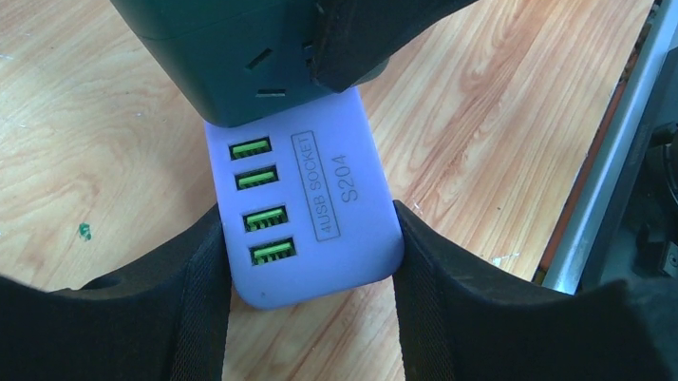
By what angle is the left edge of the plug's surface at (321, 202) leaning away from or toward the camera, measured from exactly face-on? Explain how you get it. Normal (right, down, forward): [0.01, -0.19, -0.98]
Result: 2° away from the camera
